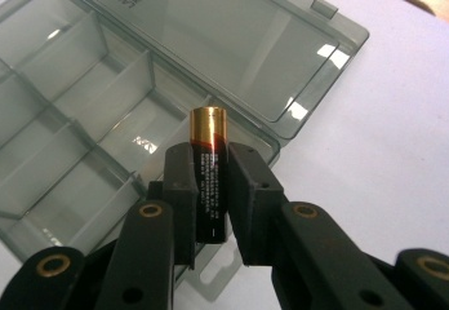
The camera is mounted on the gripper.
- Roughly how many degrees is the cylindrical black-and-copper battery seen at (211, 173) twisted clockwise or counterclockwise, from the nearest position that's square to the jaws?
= counterclockwise by 1°
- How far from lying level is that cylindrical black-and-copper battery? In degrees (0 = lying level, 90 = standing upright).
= 13°
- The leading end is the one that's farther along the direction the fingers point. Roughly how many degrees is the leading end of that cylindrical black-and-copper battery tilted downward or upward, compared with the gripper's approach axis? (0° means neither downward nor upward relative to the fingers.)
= upward by 66°
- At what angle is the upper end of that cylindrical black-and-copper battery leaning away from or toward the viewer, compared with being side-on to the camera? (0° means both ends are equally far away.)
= away from the viewer by 2°
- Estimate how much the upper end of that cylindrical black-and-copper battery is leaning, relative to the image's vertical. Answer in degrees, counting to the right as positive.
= -1
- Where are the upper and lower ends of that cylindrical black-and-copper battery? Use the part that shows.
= (209, 107) and (213, 242)
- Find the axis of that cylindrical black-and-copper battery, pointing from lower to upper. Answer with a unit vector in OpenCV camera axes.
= x=-0.03, y=-1.00, z=0.10
